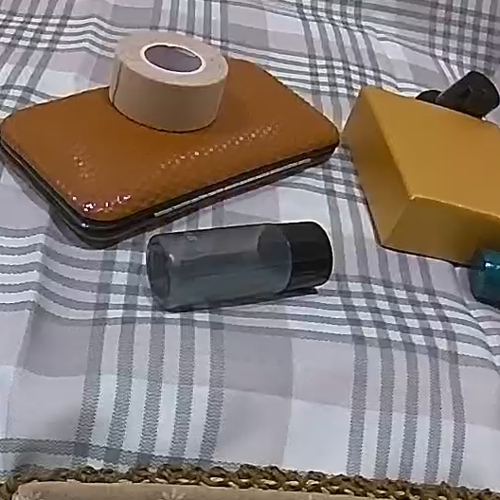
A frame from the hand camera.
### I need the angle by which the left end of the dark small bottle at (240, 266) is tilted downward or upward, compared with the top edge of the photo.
Down by 6 degrees.

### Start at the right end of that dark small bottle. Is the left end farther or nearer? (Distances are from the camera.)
Nearer.

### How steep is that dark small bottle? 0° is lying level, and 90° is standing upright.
2 degrees.

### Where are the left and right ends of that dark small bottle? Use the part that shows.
(146, 278) and (333, 256)

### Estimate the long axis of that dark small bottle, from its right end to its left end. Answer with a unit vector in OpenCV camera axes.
[-0.90, 0.11, -0.42]

